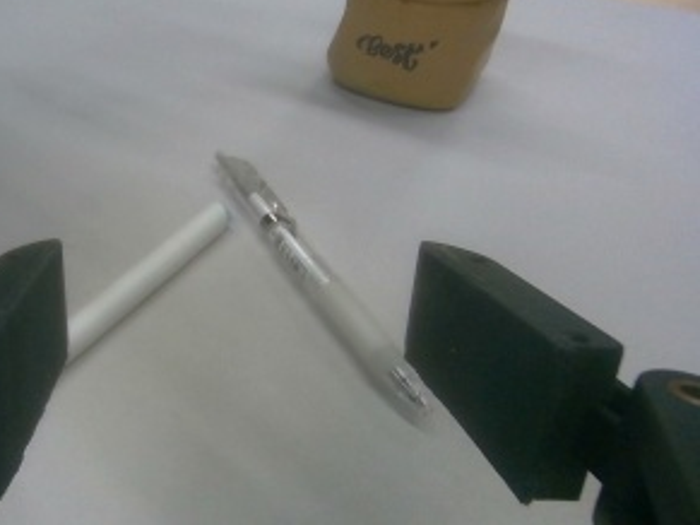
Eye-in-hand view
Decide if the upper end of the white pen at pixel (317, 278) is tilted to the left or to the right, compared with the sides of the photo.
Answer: To the left
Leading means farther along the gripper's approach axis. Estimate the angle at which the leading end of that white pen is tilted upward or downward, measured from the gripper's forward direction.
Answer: Upward by 27°
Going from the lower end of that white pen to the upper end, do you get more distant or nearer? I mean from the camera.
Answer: More distant
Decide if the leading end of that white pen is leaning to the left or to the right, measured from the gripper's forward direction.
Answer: To the left
